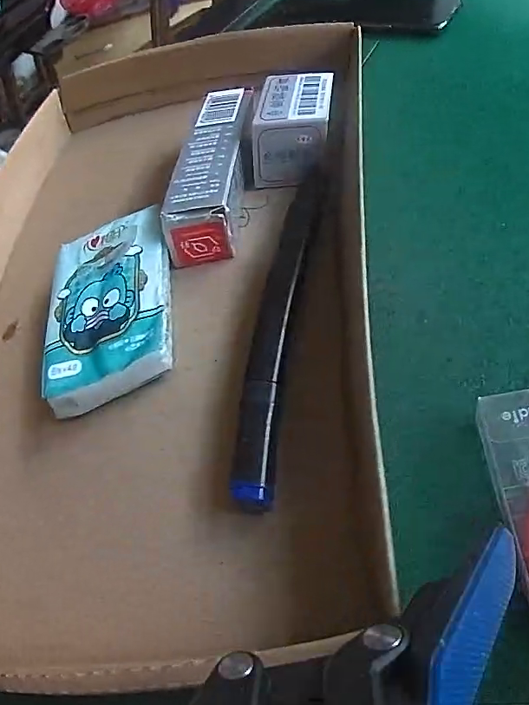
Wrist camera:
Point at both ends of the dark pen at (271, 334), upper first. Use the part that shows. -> (319, 161) and (250, 513)
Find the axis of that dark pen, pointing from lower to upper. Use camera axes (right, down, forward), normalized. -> [0.17, -0.85, 0.50]
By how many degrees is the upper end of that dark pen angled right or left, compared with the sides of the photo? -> 11 deg right
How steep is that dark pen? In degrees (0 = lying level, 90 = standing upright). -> 2 deg
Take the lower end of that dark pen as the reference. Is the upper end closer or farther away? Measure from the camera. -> farther away
